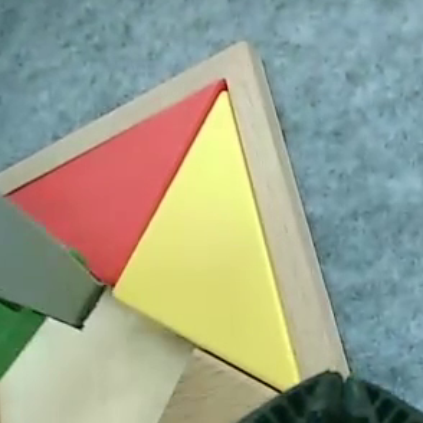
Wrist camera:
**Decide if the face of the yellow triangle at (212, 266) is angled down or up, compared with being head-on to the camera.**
up

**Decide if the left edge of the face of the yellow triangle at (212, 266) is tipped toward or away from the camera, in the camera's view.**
away

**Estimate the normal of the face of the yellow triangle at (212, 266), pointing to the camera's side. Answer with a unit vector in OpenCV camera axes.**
(-0.55, -0.35, -0.76)

